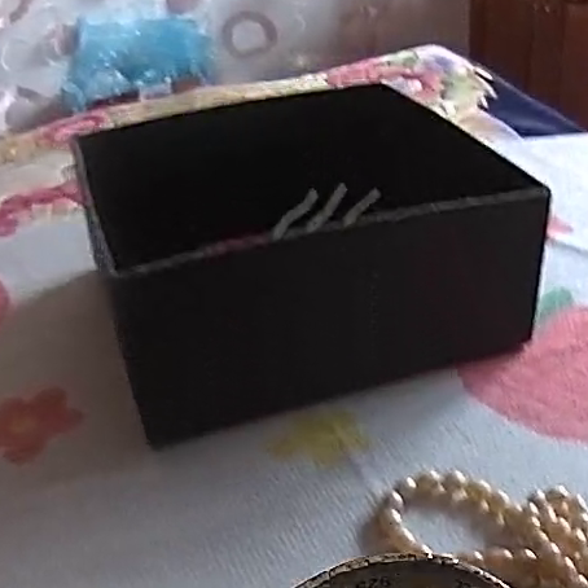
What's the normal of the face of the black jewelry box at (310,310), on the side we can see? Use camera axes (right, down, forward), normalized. (0.32, 0.46, -0.82)
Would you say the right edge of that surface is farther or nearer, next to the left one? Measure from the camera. farther
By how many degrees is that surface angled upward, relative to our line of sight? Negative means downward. -31
